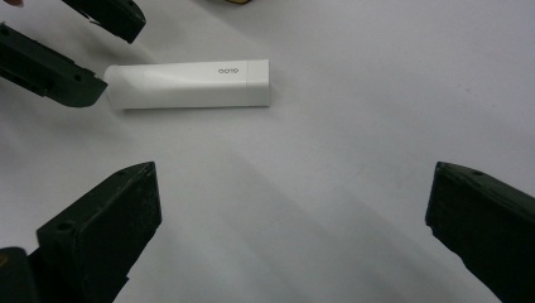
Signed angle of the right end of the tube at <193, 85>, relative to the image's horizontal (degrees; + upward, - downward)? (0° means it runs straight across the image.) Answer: 3
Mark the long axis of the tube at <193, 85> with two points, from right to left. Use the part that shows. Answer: <270, 81> and <105, 89>
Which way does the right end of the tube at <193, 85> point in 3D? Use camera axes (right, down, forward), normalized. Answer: x=1.00, y=-0.05, z=-0.01
